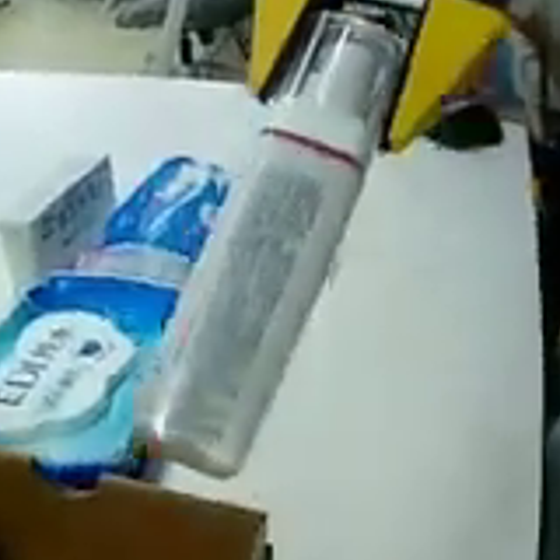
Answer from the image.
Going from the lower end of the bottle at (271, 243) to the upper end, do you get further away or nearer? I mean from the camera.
Further away.
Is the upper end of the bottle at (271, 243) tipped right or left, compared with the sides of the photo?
Right.
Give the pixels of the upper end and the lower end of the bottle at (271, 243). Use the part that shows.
(363, 21) and (177, 466)
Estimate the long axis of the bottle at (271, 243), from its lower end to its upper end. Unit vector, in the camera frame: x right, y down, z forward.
(0.38, -0.90, 0.22)
